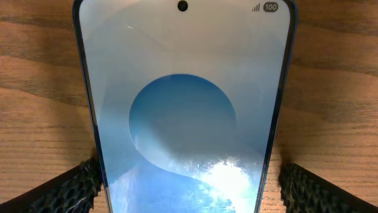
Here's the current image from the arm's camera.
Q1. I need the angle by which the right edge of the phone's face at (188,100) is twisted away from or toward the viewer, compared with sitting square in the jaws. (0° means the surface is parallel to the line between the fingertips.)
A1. Toward the viewer by 3 degrees

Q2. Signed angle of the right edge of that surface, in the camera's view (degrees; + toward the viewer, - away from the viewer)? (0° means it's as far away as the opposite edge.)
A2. 3

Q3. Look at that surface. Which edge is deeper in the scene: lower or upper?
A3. The lower edge

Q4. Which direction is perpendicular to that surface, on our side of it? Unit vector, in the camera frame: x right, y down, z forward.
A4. [-0.05, 0.35, -0.93]

